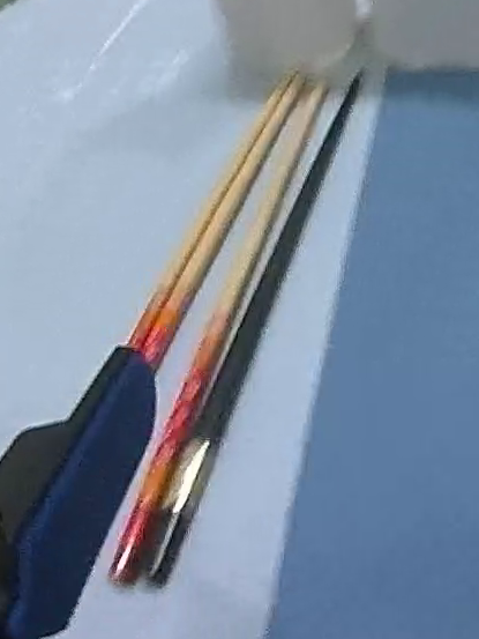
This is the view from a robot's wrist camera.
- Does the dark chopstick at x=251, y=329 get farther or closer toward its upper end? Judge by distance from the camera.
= farther
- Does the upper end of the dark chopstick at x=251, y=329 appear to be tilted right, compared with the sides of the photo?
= yep
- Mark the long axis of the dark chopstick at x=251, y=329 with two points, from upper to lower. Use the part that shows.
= x=359, y=75 and x=150, y=583
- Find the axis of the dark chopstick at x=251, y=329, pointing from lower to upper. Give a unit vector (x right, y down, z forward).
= [0.32, -0.74, 0.60]
